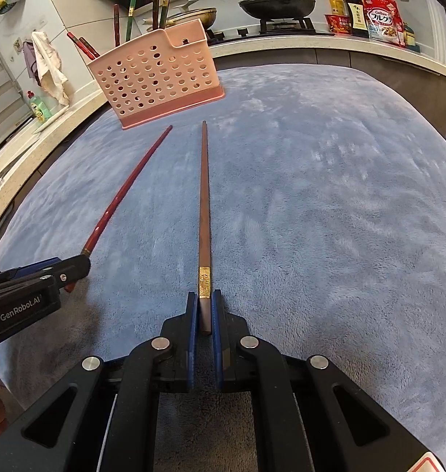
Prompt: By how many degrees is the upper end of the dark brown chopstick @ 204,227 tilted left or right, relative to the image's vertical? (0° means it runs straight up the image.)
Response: 0°

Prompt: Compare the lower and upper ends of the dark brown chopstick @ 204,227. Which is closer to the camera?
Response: lower

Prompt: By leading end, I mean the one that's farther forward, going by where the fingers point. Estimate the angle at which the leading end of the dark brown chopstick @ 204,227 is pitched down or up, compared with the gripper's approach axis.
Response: up by 40°

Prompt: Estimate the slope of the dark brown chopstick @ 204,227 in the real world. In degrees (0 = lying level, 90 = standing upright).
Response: 0°

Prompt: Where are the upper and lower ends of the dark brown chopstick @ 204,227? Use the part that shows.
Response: 204,121 and 205,334

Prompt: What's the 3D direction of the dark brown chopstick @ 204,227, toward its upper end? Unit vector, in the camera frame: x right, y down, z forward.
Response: x=-0.05, y=-0.79, z=0.61

